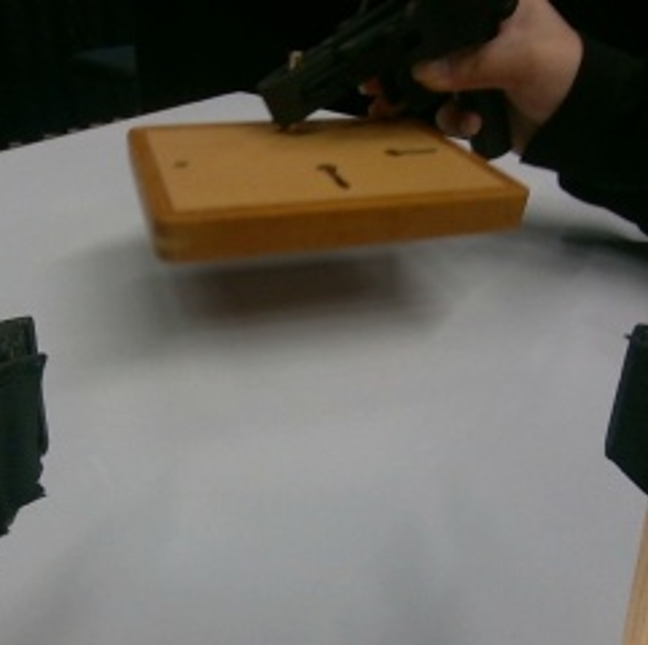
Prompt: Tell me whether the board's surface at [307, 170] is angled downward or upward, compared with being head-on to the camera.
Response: Up.

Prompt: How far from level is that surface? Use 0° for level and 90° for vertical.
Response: 2°.

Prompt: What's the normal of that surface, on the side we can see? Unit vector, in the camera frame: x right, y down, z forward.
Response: [0.08, -0.81, -0.58]

